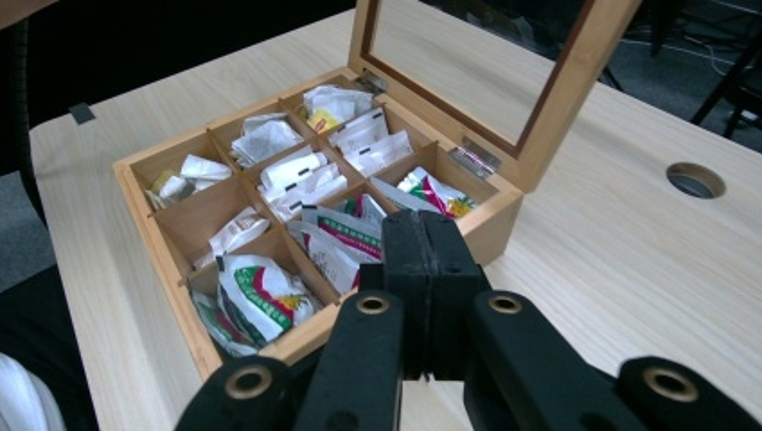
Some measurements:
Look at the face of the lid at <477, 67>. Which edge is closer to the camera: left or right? Right
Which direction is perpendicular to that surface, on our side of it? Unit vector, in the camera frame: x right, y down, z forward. (-0.77, 0.25, -0.59)
